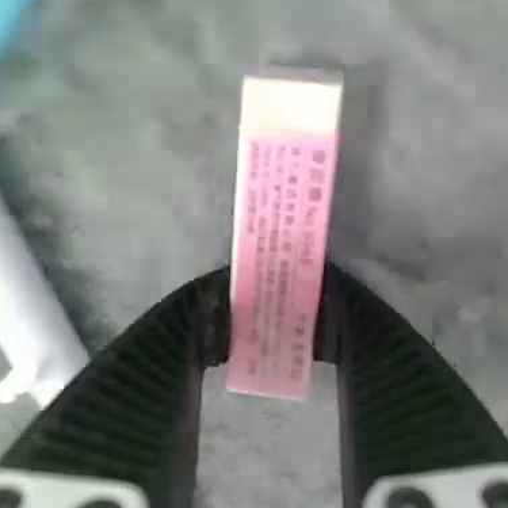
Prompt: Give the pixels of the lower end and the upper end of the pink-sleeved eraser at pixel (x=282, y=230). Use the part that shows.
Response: (x=266, y=397) and (x=297, y=68)

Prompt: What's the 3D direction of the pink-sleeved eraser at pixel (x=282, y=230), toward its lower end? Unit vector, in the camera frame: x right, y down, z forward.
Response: (-0.06, 0.86, 0.50)

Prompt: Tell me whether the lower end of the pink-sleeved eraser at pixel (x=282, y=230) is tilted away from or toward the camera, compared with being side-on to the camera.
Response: away

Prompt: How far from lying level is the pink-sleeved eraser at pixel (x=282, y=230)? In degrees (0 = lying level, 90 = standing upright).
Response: 3°

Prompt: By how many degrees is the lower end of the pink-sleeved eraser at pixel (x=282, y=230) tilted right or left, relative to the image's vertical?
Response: left by 5°

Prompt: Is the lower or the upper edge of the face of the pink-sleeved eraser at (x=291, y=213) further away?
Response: lower

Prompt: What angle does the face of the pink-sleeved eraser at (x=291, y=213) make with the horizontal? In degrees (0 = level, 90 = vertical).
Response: 5°

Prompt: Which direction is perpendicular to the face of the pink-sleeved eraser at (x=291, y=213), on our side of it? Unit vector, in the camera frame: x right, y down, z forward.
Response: (-0.15, 0.49, -0.86)

